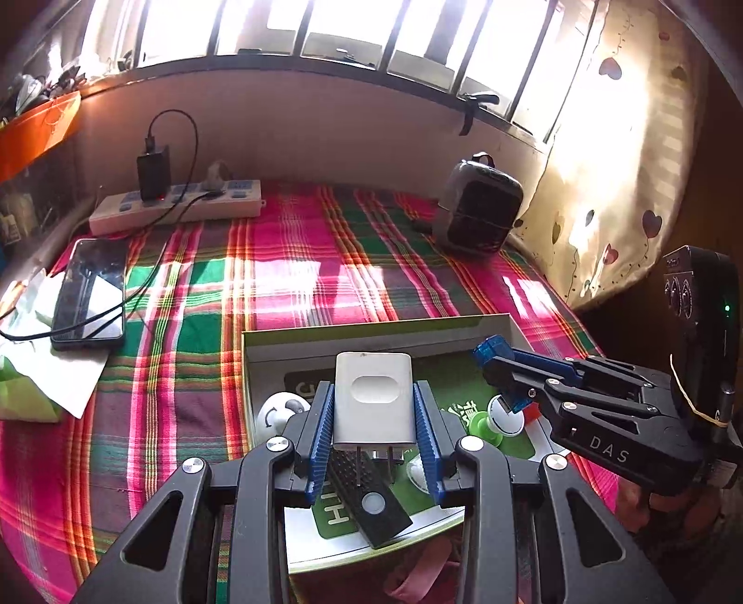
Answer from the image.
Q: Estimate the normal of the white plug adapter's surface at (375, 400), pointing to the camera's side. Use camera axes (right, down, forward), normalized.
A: (0.09, -0.57, -0.82)
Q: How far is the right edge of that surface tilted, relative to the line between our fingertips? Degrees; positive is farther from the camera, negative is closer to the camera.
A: 4
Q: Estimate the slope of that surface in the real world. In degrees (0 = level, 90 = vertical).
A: 16°
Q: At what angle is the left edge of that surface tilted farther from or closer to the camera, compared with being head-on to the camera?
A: Closer to the camera by 6°
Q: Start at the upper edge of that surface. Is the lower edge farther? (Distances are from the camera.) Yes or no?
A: No
